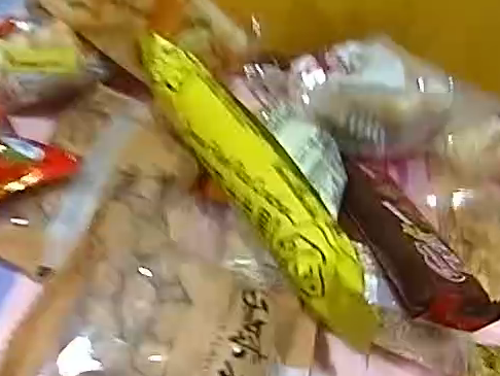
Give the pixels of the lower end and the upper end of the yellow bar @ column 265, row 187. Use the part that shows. column 375, row 344 and column 142, row 39
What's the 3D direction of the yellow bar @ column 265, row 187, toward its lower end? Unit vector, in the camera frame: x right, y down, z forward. [0.55, 0.71, -0.44]
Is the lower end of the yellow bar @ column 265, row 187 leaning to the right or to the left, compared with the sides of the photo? right
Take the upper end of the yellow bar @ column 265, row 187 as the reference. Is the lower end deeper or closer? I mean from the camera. closer
